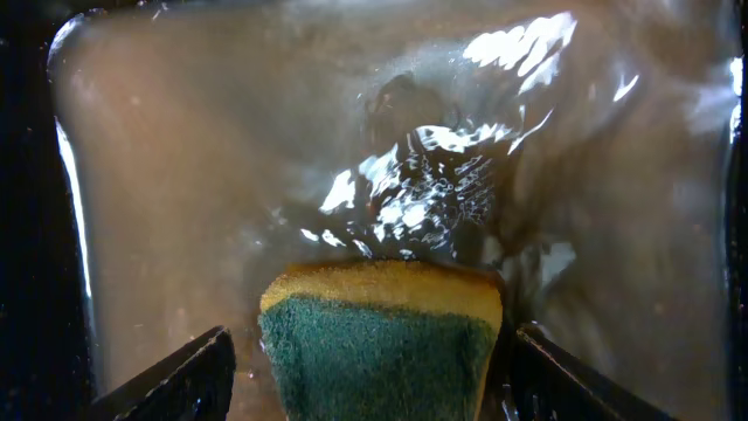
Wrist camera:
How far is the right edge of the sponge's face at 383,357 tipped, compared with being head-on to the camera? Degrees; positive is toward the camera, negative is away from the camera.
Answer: 7
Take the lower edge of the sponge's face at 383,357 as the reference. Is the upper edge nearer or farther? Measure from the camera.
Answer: Nearer
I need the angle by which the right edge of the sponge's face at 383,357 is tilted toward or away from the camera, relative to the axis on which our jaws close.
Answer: Toward by 7°
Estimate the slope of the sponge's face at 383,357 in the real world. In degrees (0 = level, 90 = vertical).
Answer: 3°
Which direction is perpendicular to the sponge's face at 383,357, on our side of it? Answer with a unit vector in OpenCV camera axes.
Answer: (-0.12, 0.11, -0.99)
